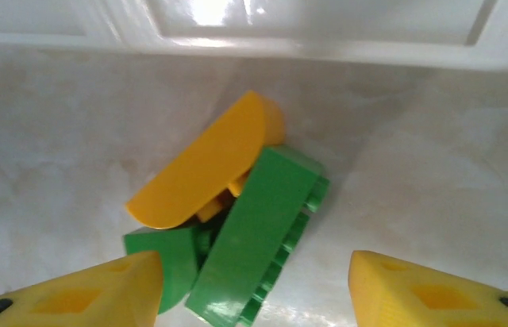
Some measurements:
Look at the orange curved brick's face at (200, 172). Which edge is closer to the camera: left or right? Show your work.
Normal (right, down, forward): x=-0.30, y=0.07, z=-0.95
Result: right
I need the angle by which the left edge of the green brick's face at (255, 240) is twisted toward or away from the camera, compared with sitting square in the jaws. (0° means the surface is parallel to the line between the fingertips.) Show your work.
Normal (right, down, forward): x=-0.28, y=0.08, z=-0.96
Line between the fingertips: x=1.00, y=0.00, z=0.00
Result: 16° away
